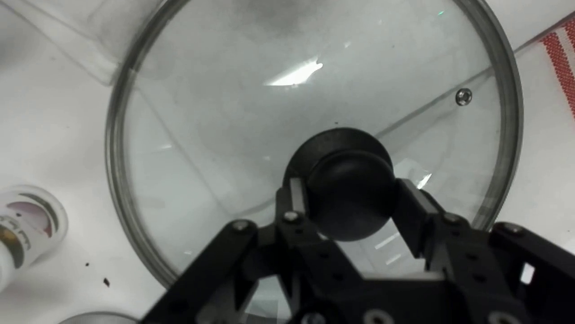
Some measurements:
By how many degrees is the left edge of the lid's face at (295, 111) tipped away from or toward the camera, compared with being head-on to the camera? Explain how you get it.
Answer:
Normal (right, down, forward): (0.09, 0.29, -0.95)
Result: Toward by 6 deg.
